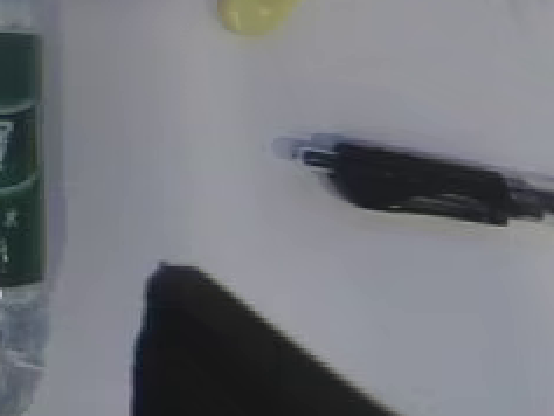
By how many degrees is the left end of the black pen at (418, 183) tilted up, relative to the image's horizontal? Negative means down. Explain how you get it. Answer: Ends: left (294, 157); right (553, 211)
Result: 12
